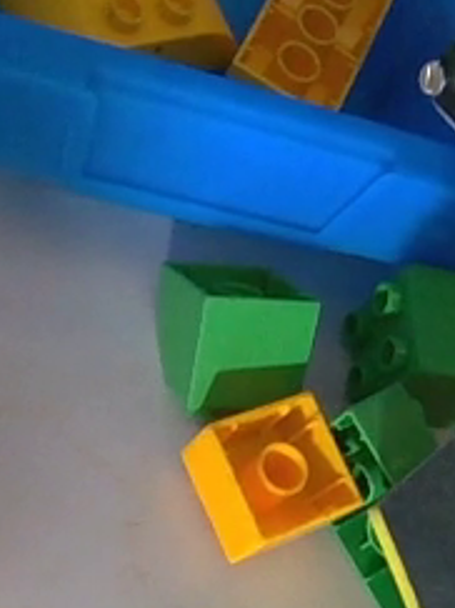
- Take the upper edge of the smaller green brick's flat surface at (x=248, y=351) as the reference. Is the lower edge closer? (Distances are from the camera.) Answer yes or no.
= No
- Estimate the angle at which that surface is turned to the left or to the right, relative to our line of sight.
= Right by 24 degrees
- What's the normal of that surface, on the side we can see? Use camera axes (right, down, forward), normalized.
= [0.37, 0.29, -0.88]
